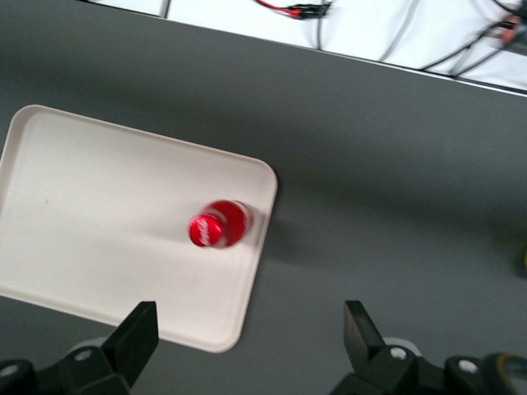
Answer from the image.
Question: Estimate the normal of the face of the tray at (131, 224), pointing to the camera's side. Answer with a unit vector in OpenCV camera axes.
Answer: x=-0.02, y=-0.02, z=-1.00

